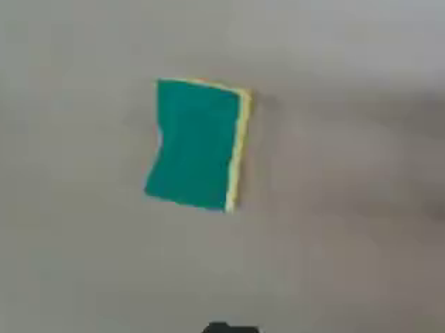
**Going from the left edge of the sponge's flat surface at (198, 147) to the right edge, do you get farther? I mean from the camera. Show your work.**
Normal (right, down, forward): (-0.37, 0.19, -0.91)
Result: no

